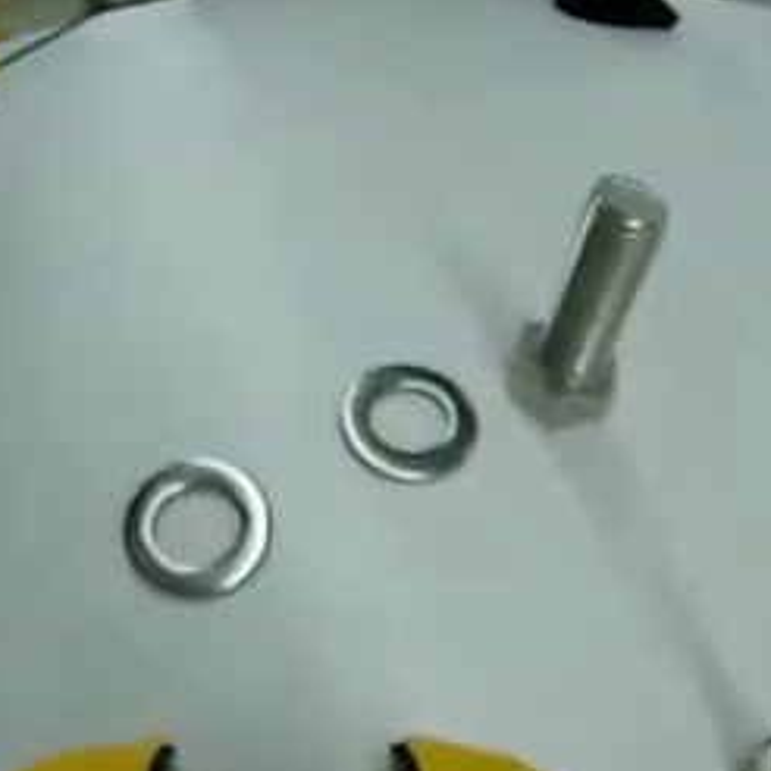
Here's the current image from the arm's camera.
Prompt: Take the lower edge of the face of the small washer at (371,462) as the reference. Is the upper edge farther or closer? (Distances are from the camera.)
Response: Farther.

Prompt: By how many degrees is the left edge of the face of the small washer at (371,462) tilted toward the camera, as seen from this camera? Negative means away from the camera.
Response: 5

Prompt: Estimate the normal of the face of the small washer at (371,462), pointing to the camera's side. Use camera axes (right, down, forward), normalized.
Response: x=0.09, y=-0.62, z=-0.78

